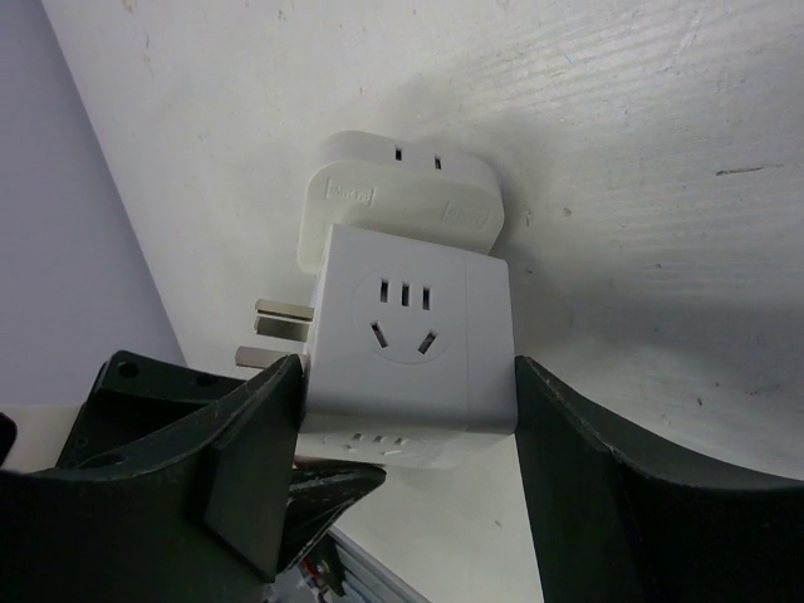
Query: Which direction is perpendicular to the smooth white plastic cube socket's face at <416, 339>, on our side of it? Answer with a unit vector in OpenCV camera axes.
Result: x=0.24, y=-0.48, z=-0.84
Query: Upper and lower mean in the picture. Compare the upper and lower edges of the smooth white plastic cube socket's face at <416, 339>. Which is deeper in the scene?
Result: upper
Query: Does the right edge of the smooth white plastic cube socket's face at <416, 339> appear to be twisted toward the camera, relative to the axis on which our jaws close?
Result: no
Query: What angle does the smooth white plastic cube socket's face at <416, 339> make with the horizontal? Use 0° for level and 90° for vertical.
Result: 83 degrees
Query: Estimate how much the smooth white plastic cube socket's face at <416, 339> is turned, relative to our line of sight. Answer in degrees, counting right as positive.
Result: 17
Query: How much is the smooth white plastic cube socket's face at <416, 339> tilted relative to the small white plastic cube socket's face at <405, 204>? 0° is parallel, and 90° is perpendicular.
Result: 70 degrees
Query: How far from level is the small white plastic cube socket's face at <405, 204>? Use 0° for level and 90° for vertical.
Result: 51 degrees
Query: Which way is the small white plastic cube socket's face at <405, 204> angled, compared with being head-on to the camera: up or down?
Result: down
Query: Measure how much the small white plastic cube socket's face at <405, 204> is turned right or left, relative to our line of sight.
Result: right by 2 degrees
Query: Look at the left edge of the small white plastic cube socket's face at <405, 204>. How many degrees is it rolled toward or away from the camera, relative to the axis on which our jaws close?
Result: toward by 2 degrees
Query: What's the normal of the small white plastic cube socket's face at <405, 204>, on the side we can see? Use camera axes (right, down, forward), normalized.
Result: x=0.02, y=0.64, z=-0.76
